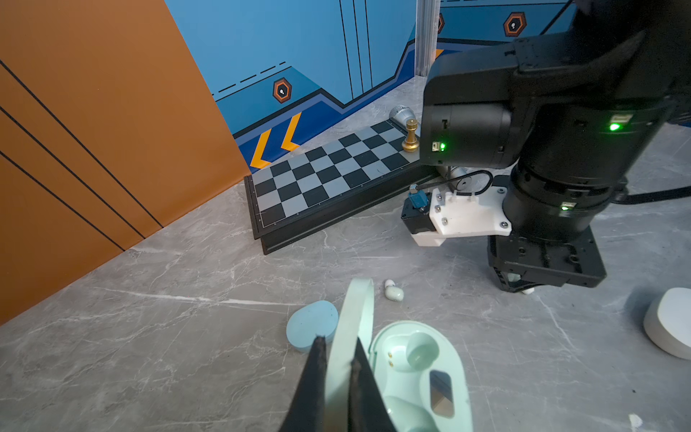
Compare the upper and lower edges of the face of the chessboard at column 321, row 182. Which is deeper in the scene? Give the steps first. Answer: Normal (right, down, forward): [-0.16, -0.67, -0.72]
Result: upper
